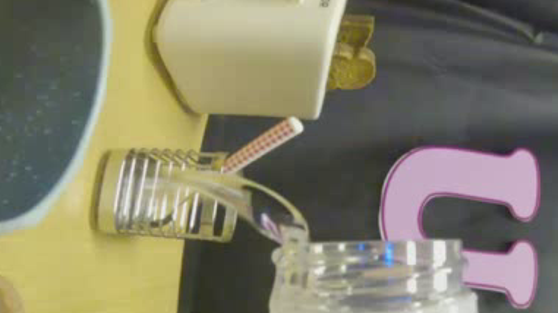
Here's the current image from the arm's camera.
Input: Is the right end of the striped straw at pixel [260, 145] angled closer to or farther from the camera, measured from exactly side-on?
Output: closer
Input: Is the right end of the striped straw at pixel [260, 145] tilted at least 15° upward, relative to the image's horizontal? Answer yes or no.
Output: yes
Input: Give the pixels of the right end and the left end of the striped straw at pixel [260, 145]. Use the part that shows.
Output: [300, 121] and [222, 170]
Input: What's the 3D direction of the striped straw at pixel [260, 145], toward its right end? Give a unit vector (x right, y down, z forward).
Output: [0.78, -0.55, -0.30]
